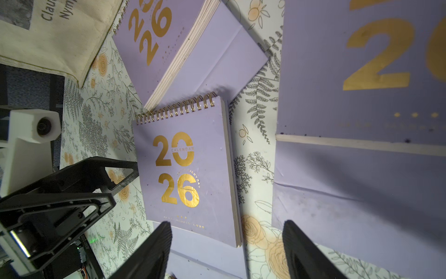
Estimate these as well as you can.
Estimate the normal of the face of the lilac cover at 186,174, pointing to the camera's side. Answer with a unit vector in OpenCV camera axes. x=-0.52, y=0.11, z=-0.85
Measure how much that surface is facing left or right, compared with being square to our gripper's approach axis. 32° left
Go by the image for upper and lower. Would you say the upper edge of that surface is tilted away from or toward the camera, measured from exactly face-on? Toward
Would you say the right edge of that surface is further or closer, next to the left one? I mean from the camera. Closer
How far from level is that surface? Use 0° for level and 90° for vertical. 3°
